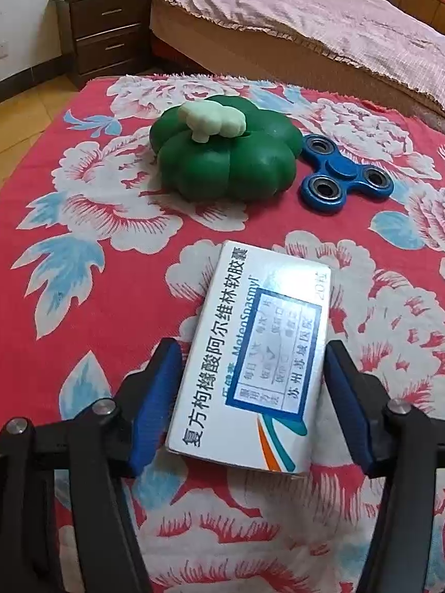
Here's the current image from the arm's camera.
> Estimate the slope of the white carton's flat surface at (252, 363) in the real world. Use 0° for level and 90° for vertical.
2°
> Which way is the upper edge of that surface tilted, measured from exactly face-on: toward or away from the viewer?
away
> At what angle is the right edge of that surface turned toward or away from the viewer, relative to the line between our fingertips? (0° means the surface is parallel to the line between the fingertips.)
8° away
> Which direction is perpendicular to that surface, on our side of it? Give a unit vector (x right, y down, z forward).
(0.06, -0.43, -0.90)
